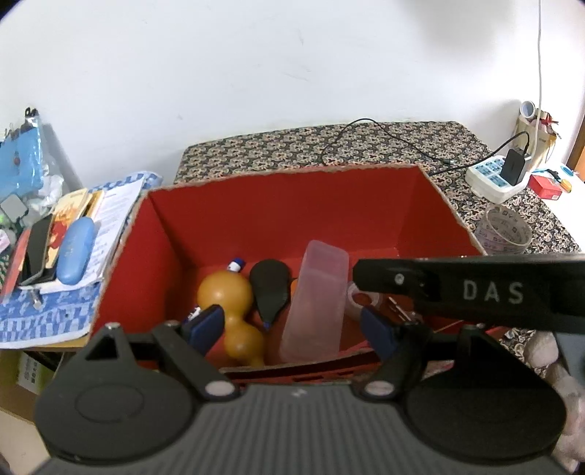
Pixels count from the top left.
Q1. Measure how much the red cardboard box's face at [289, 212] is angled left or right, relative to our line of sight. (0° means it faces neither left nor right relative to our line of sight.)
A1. Right by 5°.

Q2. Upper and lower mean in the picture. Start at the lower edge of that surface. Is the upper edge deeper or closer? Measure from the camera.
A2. Closer.

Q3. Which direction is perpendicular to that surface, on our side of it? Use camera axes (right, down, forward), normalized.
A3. [0.08, 0.70, -0.71]

